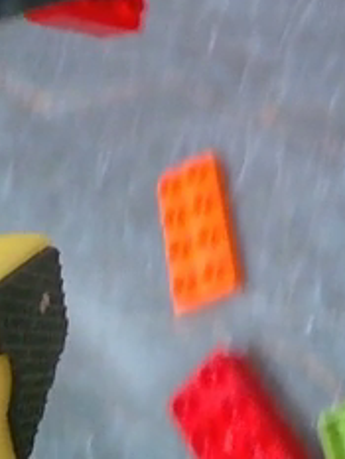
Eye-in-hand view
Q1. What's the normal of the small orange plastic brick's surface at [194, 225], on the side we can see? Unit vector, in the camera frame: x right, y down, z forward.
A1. [-0.57, -0.21, -0.79]

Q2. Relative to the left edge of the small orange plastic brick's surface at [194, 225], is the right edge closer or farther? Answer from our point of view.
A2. Closer.

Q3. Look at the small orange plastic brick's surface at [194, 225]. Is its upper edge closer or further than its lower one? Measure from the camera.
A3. Further.

